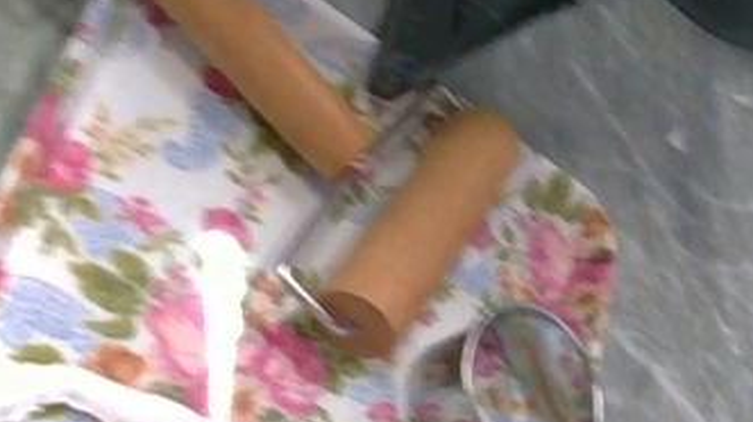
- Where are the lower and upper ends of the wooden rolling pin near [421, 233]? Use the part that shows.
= [345, 347] and [501, 116]
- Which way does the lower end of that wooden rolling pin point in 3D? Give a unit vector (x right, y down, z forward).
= [-0.45, 0.60, -0.67]
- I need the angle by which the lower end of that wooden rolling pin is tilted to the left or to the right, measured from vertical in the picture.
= To the left by 34°
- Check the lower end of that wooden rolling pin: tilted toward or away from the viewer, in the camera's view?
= Toward the viewer
